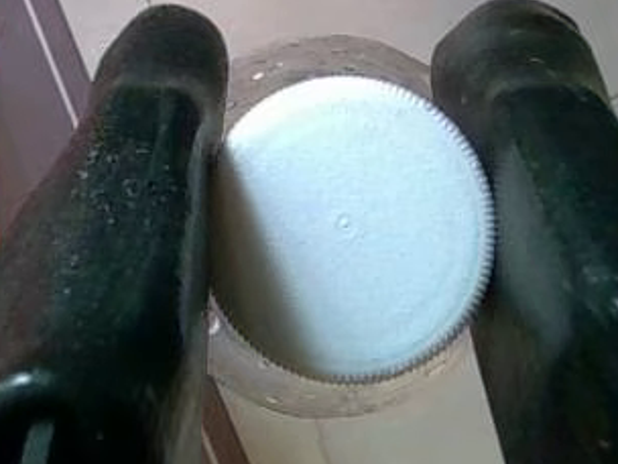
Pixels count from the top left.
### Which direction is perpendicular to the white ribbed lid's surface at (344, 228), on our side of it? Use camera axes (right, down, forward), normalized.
[-0.12, 0.10, -0.99]

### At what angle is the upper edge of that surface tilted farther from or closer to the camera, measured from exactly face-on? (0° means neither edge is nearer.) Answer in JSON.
{"direction": "closer", "degrees": 6}

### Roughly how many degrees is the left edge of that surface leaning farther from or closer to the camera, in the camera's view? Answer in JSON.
{"direction": "farther", "degrees": 4}

